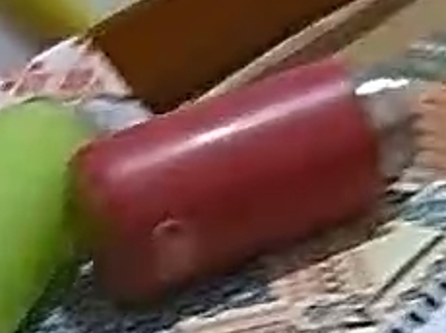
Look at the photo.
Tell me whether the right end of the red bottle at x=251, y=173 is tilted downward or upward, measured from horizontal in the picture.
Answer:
Up.
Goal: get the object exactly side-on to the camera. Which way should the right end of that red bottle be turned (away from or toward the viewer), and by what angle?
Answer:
Turn it 17 degrees toward the viewer.
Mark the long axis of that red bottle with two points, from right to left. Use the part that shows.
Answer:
x=420, y=106 and x=84, y=244
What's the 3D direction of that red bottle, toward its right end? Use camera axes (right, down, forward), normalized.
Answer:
[0.90, -0.35, 0.27]
